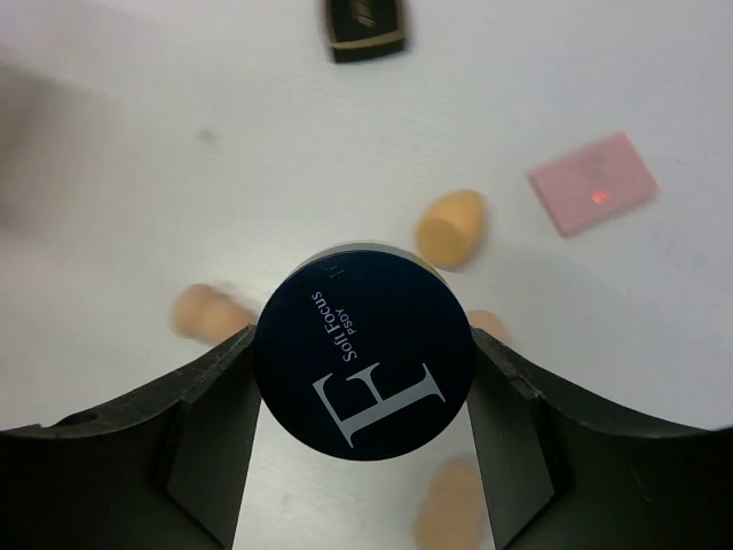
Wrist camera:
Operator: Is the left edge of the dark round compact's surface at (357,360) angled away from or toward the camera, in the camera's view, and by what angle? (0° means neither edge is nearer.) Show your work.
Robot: Normal (right, down, forward): [-0.03, 0.16, -0.99]
Result: 3 degrees away
